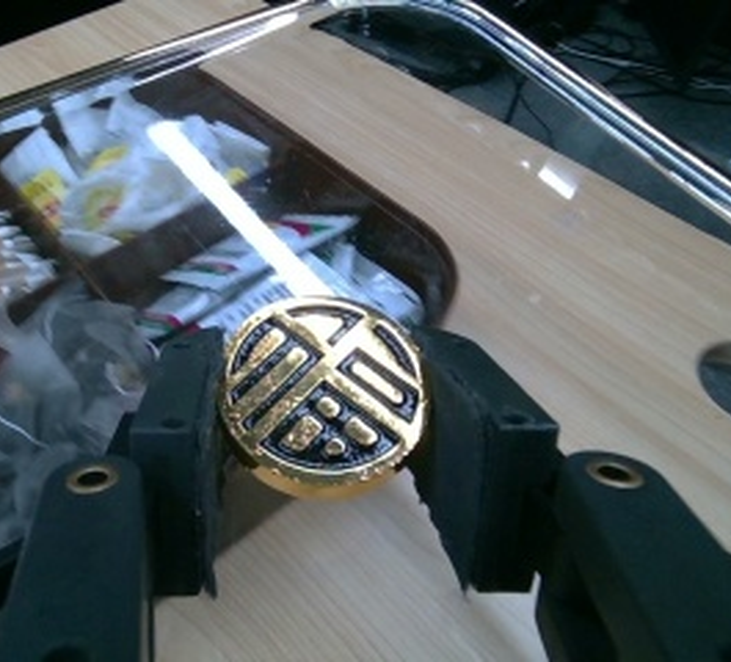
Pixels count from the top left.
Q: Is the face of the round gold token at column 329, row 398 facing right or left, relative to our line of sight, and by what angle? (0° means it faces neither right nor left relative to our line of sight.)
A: 3 degrees right
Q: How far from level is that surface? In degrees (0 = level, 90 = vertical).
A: 7 degrees
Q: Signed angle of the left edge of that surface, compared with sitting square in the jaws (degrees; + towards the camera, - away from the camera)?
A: -3
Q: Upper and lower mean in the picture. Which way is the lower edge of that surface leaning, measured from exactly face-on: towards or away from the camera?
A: towards
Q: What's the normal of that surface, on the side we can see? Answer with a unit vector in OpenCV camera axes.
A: (0.10, -0.51, -0.86)
